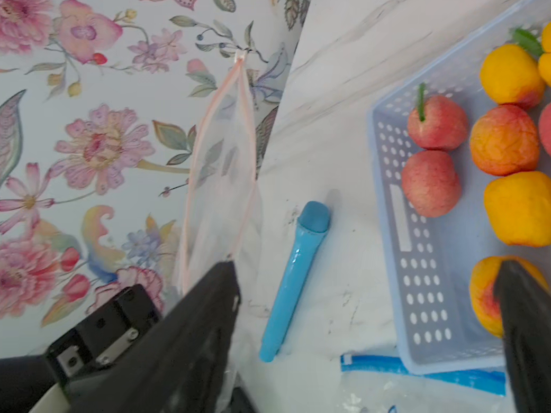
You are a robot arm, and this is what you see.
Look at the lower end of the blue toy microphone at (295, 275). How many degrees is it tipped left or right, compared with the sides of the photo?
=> left by 19°
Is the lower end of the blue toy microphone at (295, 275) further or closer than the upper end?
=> further
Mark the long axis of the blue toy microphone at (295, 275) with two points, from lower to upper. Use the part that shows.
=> (265, 362) and (320, 202)
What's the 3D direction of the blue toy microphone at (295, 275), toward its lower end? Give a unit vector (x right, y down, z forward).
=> (-0.29, 0.86, 0.41)
